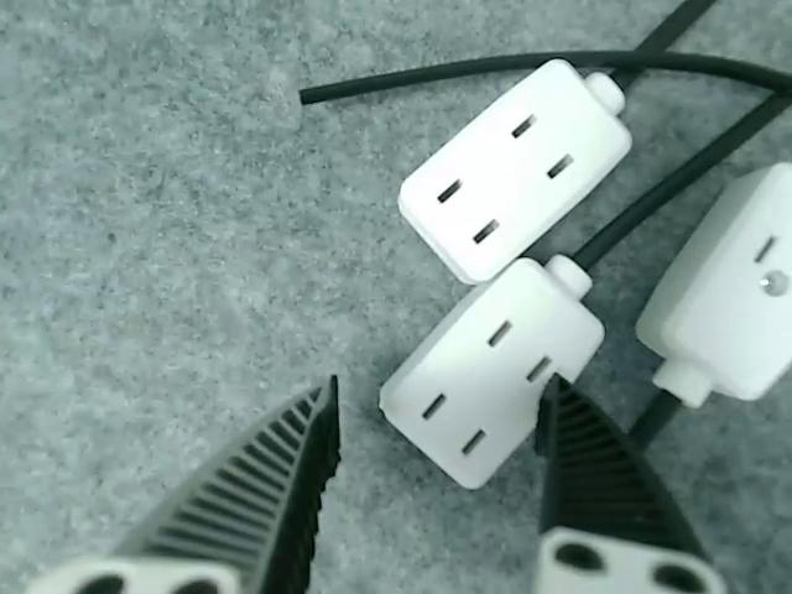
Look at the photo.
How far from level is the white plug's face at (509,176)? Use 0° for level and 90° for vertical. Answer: 2°.
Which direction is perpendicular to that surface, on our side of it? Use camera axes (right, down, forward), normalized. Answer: [0.02, 0.10, -1.00]
